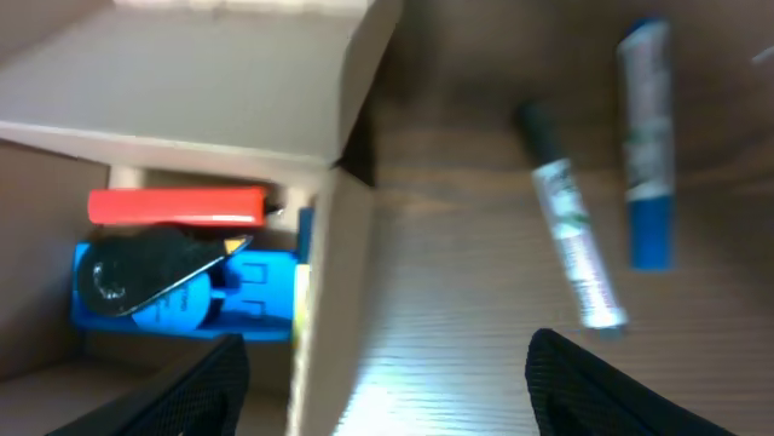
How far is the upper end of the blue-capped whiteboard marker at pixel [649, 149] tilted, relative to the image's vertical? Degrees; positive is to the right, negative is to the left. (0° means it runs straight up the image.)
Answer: -2
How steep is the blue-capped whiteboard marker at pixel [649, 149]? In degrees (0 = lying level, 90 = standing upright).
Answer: 0 degrees
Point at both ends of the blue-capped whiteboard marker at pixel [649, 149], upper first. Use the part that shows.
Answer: [644, 19] and [653, 271]
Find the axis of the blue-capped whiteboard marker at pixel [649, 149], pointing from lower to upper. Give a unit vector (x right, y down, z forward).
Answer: (0.00, -1.00, 0.04)
